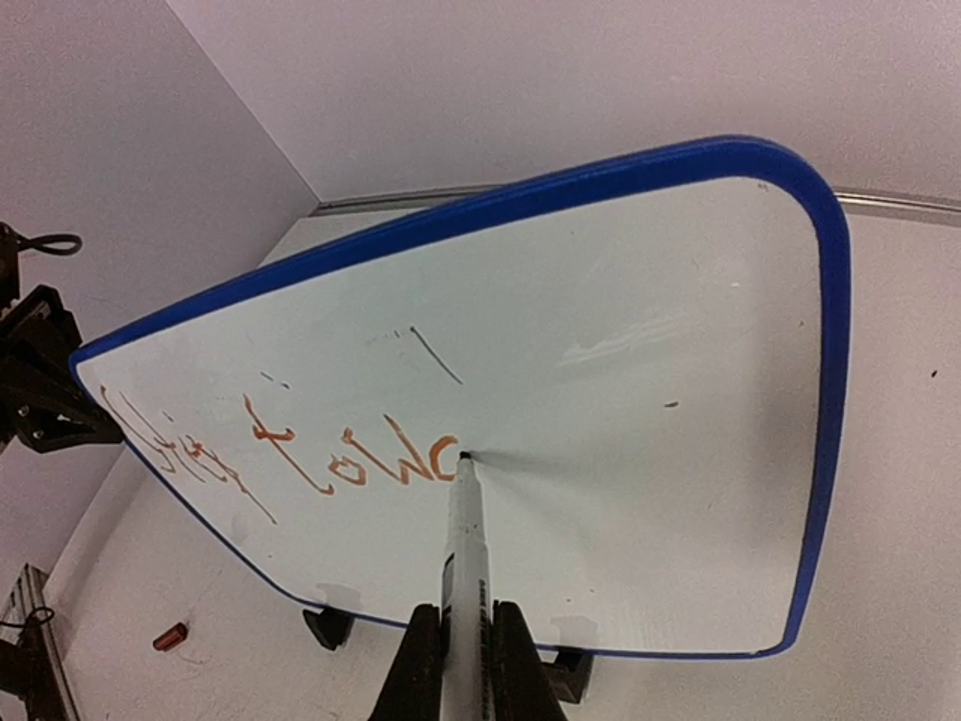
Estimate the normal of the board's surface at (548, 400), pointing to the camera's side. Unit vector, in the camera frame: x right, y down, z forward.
x=-0.30, y=0.64, z=-0.71
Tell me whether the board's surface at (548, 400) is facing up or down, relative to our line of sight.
down
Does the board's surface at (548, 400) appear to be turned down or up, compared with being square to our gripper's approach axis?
down
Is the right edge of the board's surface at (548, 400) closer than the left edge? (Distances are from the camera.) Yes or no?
yes
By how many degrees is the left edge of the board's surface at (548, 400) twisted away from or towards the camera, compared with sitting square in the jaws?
19° away
